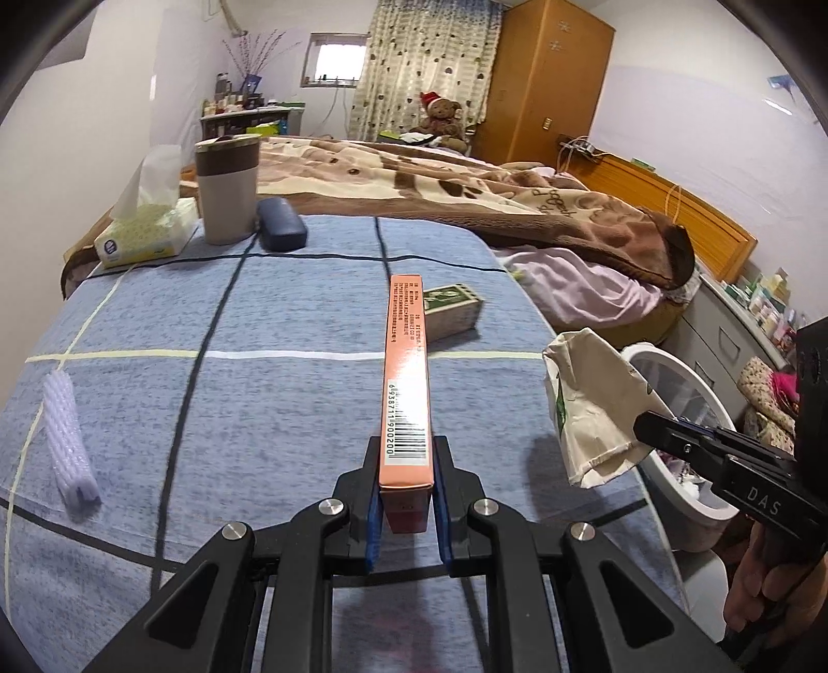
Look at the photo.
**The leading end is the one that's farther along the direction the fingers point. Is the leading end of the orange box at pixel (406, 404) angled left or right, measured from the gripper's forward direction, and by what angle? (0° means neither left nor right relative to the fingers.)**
0°.

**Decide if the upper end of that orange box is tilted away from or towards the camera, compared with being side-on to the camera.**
Away.

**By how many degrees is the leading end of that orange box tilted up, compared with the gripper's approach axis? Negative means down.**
35

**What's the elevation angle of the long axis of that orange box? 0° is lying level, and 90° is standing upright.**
5°.

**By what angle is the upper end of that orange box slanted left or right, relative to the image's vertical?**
0°.

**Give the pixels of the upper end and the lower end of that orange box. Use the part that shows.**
(406, 274) and (407, 532)

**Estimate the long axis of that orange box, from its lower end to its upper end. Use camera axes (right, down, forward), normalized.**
(-0.02, -0.71, 0.71)

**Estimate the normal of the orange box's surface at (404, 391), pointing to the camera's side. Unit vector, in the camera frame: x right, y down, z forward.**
(0.01, -0.73, -0.69)

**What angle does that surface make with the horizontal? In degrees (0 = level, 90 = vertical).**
11°.

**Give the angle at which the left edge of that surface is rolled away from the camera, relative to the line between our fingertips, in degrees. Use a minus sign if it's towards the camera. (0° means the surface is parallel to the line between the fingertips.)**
1

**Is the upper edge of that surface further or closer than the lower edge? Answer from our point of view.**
Further.

